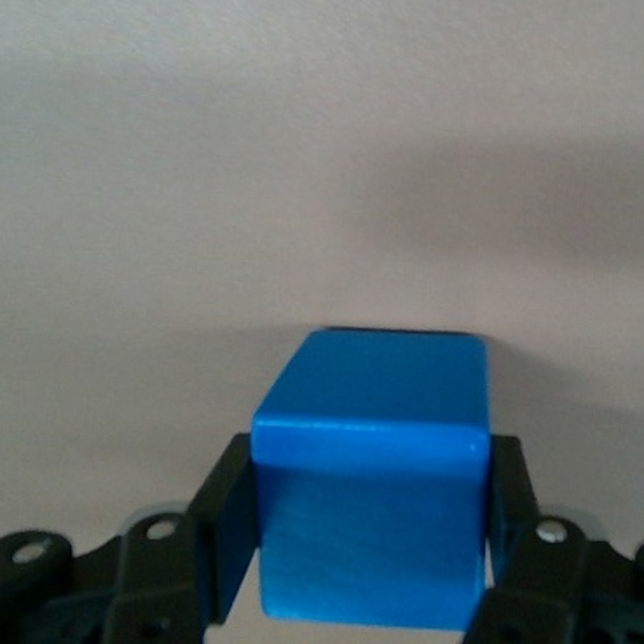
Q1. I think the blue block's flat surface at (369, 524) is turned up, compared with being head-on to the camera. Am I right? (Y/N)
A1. N

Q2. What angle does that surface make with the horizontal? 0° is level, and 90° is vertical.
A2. 2°

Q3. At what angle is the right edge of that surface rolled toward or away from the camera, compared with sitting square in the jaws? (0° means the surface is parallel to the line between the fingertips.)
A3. 4° toward

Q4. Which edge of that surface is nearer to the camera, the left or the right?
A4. right

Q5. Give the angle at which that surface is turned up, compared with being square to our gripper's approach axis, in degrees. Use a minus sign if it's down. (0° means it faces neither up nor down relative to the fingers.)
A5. -3

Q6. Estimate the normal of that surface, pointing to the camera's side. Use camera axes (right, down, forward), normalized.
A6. (-0.20, 0.31, -0.93)

